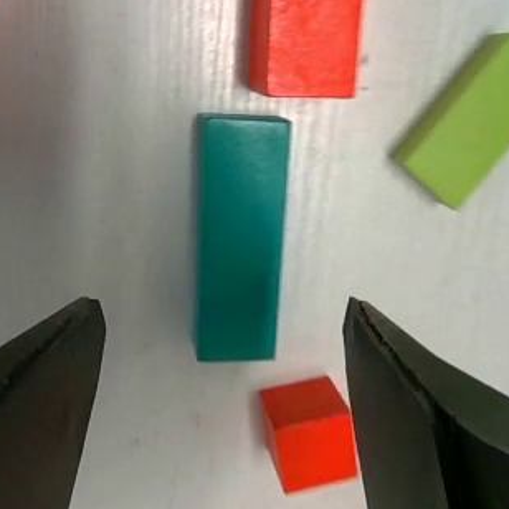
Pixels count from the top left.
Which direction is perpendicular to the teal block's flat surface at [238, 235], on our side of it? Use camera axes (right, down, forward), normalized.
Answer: x=0.12, y=0.29, z=-0.95
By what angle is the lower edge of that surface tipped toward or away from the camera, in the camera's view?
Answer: 15° away from the camera
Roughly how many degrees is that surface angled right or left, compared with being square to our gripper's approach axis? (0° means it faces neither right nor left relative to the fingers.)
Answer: 8° right
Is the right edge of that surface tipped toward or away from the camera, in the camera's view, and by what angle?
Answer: 6° away from the camera
